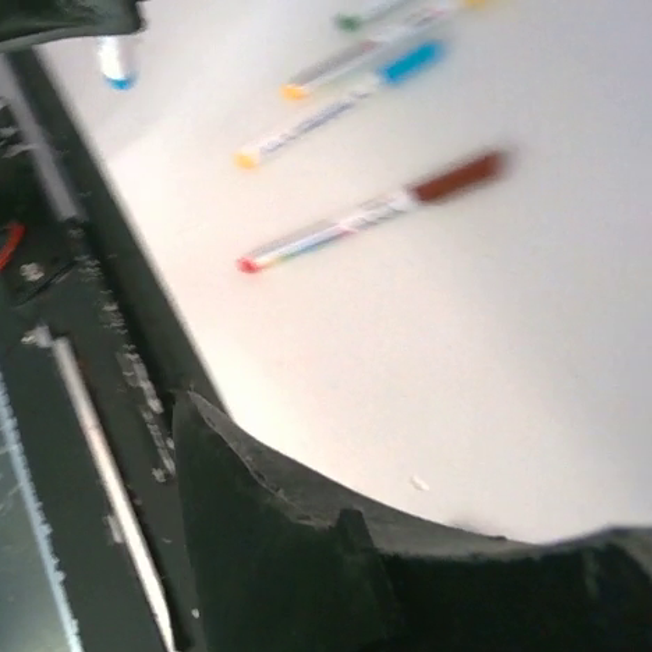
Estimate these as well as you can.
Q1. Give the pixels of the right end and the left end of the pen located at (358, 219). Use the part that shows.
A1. (505, 161) and (237, 266)

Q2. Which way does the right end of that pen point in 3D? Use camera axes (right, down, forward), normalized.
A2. x=0.93, y=-0.31, z=-0.20

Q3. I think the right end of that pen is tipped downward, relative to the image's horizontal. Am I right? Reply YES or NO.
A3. NO

